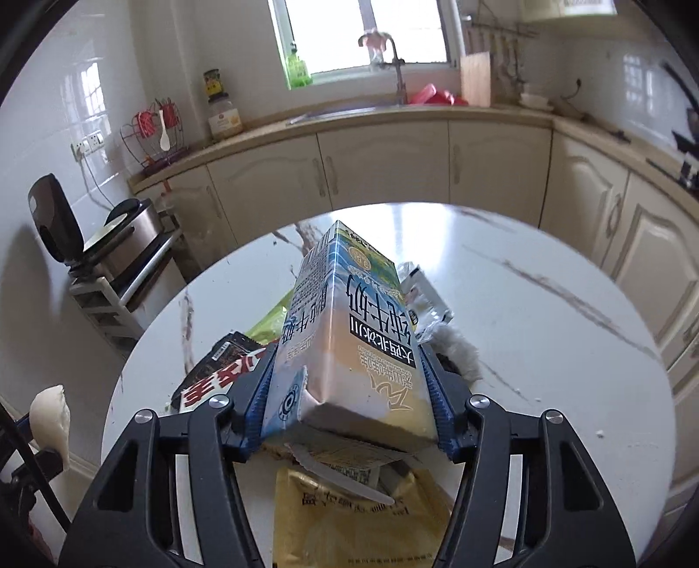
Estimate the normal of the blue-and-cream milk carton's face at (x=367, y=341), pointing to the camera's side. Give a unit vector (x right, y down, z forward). [0.58, -0.63, -0.51]
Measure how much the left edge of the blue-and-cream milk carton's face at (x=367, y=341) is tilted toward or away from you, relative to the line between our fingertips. 35° toward
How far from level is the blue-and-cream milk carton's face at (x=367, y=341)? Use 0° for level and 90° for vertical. 45°
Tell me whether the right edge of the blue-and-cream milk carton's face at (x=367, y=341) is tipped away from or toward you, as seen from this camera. away
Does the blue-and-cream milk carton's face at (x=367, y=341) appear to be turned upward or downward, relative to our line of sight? up
